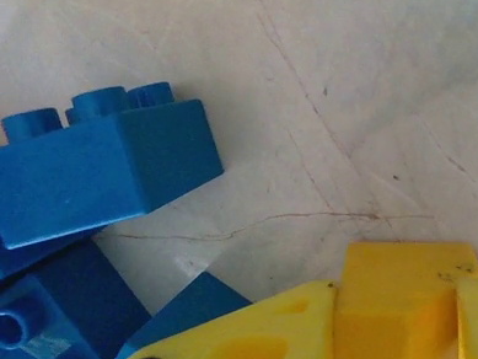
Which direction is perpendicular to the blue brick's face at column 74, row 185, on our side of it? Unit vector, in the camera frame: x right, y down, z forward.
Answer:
(-0.40, 0.22, -0.89)
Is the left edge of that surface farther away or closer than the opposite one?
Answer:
Farther away.
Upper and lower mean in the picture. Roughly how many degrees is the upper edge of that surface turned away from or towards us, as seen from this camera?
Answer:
16° towards us.
